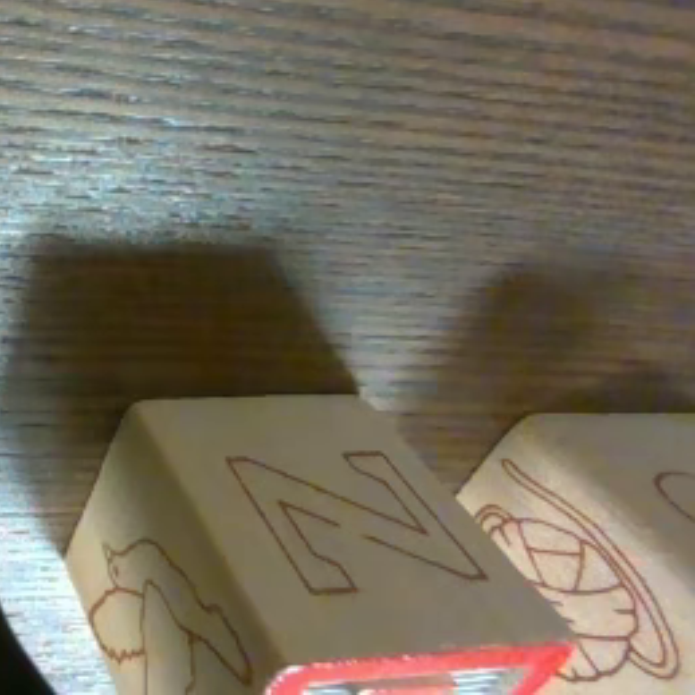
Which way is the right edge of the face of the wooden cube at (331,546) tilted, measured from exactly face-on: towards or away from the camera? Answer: Away
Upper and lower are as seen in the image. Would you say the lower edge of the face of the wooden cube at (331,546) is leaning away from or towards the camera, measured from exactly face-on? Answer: Towards
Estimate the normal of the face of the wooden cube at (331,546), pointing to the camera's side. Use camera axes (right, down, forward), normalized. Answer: [0.37, -0.76, -0.54]
